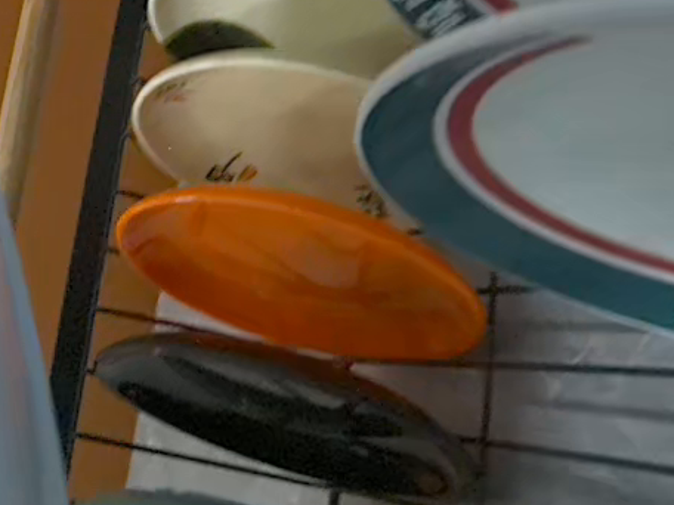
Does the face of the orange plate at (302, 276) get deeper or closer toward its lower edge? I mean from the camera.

deeper

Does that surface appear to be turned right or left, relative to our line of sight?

left

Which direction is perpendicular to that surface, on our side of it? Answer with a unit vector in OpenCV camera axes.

[-0.24, 0.85, -0.47]

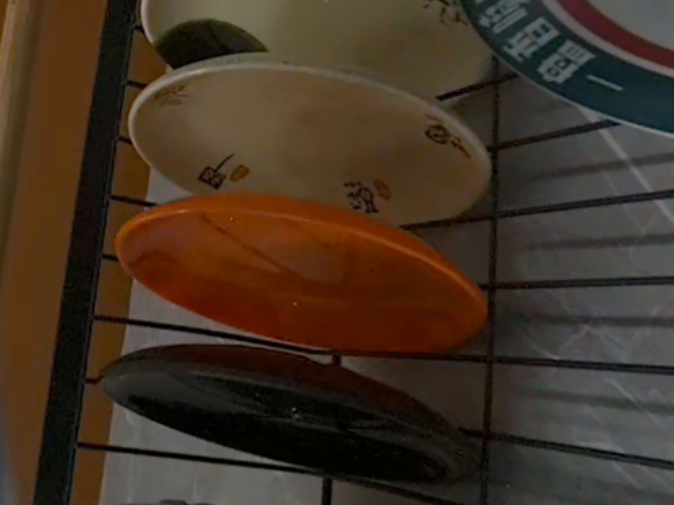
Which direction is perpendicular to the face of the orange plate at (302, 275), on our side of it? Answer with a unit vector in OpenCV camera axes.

[-0.15, 0.88, -0.46]

